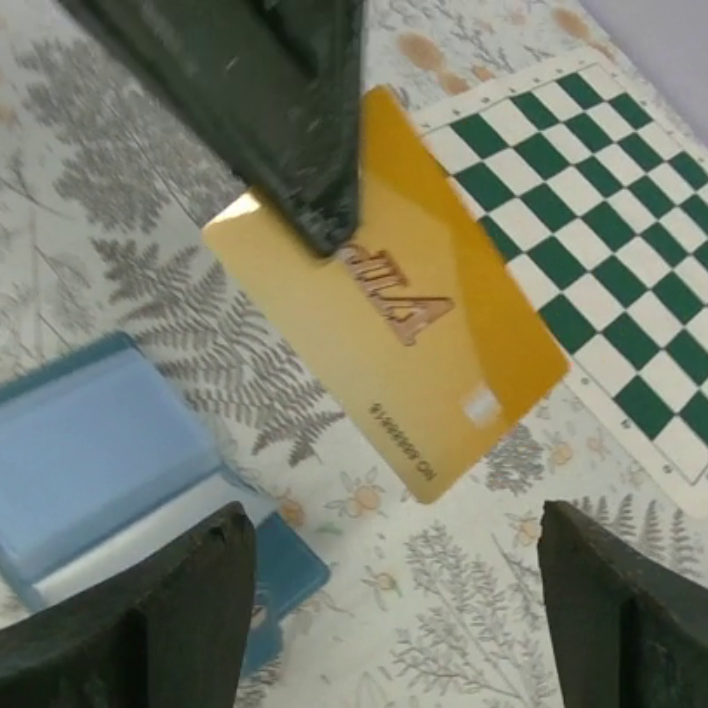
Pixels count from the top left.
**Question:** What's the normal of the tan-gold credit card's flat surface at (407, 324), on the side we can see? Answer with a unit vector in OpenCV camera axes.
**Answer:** [0.33, 0.09, -0.94]

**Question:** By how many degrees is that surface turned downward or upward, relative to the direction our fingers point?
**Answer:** up by 39°

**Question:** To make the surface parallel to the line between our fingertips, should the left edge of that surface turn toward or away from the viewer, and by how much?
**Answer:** turn it away from the viewer by 23°

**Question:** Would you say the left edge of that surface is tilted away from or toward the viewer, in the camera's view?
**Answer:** toward

